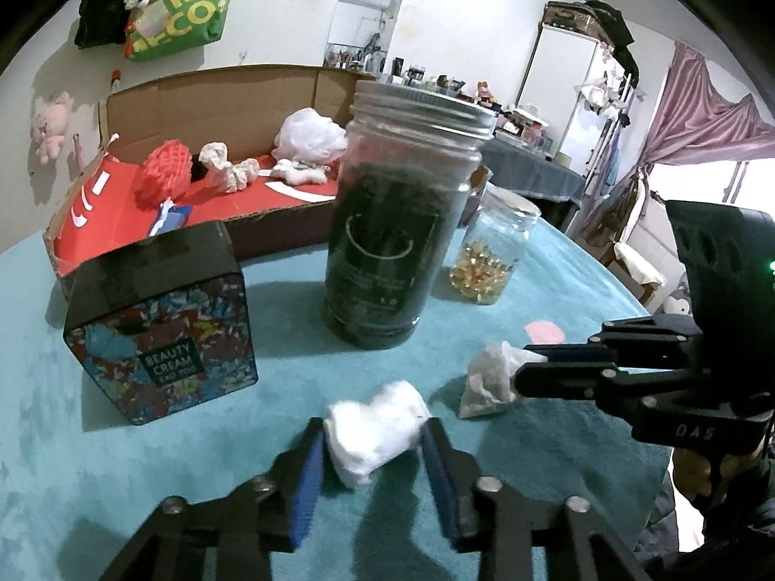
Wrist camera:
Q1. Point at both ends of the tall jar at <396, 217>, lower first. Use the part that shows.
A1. <359, 346> and <433, 91>

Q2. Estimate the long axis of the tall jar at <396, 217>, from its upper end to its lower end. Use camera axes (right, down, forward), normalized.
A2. x=-0.24, y=0.78, z=0.58

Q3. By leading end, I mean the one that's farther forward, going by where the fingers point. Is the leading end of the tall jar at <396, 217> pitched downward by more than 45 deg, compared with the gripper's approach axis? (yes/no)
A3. yes

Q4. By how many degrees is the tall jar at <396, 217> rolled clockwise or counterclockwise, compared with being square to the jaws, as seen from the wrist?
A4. CW by 14 deg

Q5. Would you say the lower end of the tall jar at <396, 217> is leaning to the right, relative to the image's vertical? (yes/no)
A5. no

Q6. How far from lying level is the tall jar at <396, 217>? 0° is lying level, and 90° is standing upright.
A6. 87 deg

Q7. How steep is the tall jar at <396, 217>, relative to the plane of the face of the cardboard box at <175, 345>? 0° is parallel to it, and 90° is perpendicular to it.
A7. 1 deg

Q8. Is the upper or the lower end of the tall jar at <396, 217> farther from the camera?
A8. lower

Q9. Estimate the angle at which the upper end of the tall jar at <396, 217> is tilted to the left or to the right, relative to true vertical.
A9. right by 1 deg

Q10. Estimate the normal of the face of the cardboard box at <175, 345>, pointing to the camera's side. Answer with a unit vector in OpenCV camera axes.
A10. x=0.55, y=0.62, z=-0.56

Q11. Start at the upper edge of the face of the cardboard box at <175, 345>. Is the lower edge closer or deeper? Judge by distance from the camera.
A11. deeper

